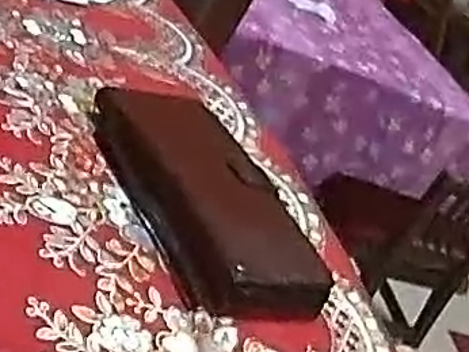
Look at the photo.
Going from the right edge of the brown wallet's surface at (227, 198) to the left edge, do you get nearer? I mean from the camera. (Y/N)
Y

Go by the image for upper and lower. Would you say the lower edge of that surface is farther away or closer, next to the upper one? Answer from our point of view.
closer

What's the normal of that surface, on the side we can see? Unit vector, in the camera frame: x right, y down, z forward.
x=0.42, y=-0.80, z=-0.43

